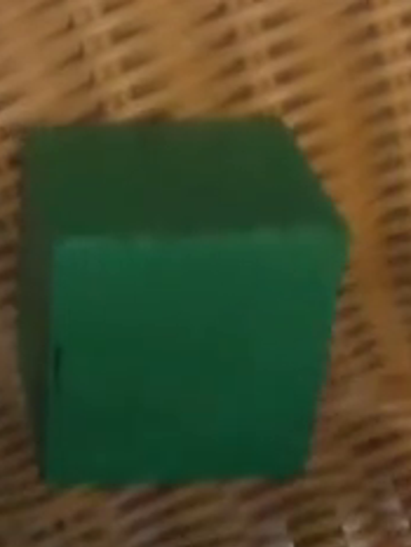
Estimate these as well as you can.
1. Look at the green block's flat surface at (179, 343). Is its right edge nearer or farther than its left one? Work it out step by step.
Normal (right, down, forward): (0.15, 0.50, -0.85)
Result: farther
